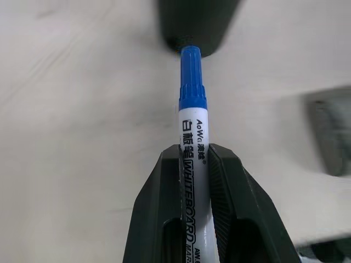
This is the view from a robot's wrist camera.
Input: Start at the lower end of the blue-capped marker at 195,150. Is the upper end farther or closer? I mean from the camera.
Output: Farther
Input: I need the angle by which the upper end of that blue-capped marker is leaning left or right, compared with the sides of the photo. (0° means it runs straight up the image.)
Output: 3° left
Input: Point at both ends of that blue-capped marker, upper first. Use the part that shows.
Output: 190,46 and 201,262
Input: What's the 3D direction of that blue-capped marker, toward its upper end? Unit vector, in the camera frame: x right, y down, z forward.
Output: (-0.02, -0.93, 0.36)
